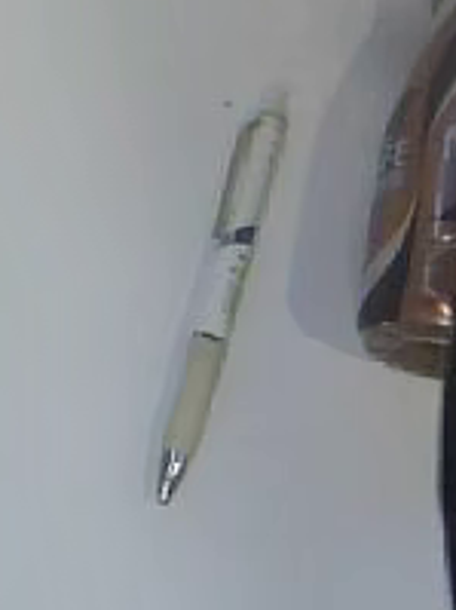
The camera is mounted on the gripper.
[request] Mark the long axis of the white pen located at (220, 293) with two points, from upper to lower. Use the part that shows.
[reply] (271, 93) and (166, 505)
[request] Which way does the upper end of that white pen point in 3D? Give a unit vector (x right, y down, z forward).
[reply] x=0.25, y=-0.94, z=0.25
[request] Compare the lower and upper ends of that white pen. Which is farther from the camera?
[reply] the upper end
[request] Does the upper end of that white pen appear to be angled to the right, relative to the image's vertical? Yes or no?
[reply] yes
